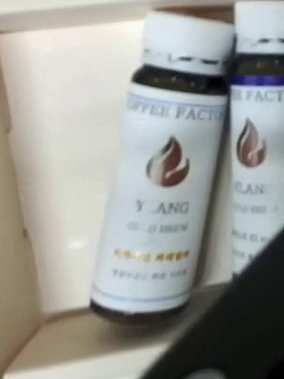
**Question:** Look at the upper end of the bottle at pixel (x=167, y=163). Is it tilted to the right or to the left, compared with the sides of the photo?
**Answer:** right

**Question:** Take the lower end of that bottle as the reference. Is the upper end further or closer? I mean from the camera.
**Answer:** closer

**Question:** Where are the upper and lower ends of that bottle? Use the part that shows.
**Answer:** (x=199, y=17) and (x=131, y=323)

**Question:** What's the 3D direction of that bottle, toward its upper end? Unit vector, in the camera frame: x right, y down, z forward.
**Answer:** x=0.15, y=-0.96, z=-0.24

